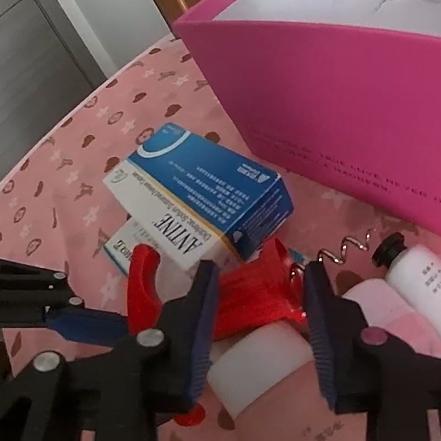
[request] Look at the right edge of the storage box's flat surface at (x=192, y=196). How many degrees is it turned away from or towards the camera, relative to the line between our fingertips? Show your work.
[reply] Normal (right, down, forward): (-0.41, -0.57, -0.71)
Line between the fingertips: (0.99, 0.01, -0.11)
Result: Towards the camera by 20 degrees.
